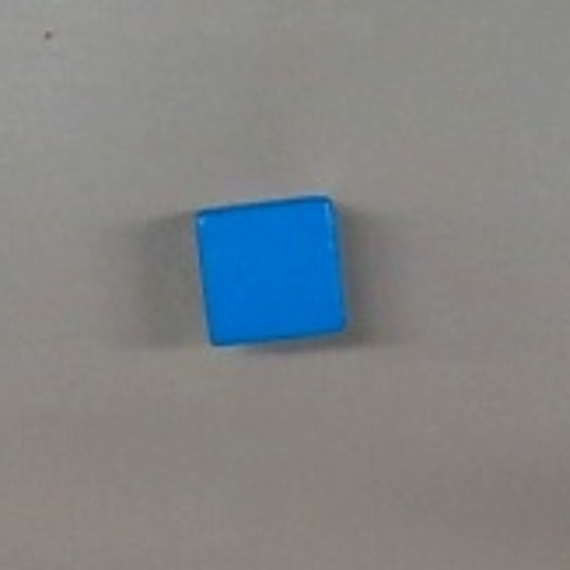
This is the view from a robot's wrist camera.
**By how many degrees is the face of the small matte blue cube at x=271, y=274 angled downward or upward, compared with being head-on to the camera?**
Down by 3°

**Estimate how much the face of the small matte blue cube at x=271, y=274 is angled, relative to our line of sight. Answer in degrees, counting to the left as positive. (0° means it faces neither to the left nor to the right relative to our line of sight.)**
-2

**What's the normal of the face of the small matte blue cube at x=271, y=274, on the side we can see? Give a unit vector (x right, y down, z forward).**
[0.04, 0.06, -1.00]

